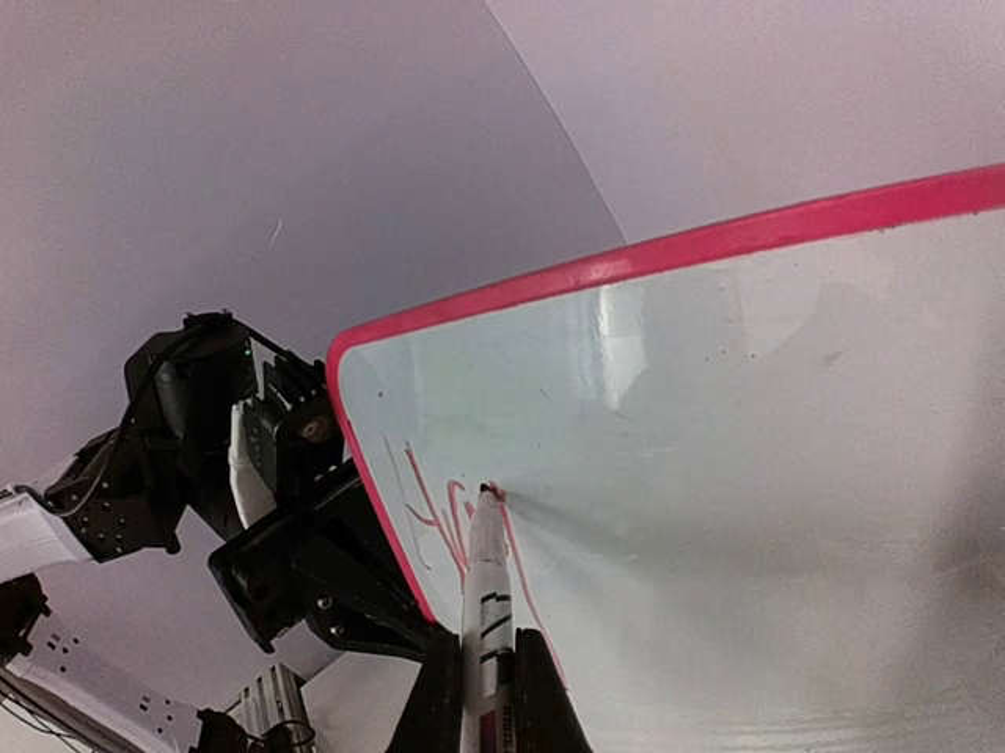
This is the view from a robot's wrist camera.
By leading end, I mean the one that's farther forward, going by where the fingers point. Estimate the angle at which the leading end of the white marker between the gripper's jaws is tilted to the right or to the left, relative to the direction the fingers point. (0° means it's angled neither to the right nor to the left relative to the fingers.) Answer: 0 deg
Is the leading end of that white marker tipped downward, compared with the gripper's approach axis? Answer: Yes
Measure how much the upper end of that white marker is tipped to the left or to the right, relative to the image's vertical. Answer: To the right by 1 deg
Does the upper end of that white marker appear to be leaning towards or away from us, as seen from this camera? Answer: Away from us
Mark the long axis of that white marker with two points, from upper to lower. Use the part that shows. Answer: (489, 485) and (486, 752)
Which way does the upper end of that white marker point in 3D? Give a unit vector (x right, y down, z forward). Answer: (-0.02, -0.25, 0.97)
